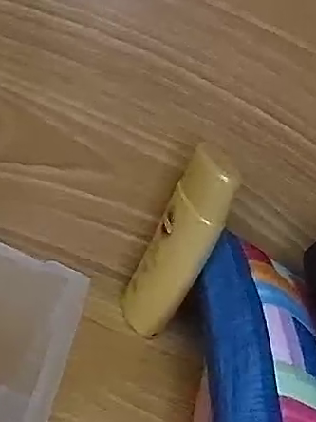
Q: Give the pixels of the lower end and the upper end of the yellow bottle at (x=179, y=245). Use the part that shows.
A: (x=132, y=330) and (x=220, y=156)
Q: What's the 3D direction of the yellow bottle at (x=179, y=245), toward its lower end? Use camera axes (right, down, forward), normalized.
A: [-0.43, 0.81, 0.40]
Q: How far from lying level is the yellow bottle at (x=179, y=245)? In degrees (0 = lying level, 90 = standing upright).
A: 88°.
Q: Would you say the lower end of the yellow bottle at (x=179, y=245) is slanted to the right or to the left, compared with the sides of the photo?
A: Left.
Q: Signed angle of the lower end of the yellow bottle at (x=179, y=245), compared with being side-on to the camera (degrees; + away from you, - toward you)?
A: 26
